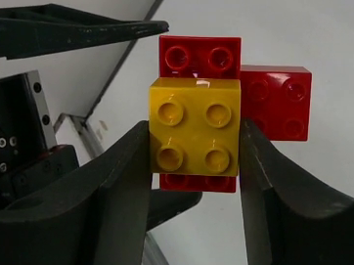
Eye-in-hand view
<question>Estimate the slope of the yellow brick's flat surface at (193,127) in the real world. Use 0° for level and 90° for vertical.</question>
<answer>43°.</answer>
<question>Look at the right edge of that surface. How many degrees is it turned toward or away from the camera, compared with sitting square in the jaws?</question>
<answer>Toward the camera by 3°.</answer>
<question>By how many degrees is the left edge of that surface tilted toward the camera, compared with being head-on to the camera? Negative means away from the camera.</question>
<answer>-6</answer>
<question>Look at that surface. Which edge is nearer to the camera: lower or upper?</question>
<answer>The upper edge.</answer>
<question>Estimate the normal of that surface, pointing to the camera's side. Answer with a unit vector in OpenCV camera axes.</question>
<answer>x=-0.14, y=0.28, z=-0.95</answer>
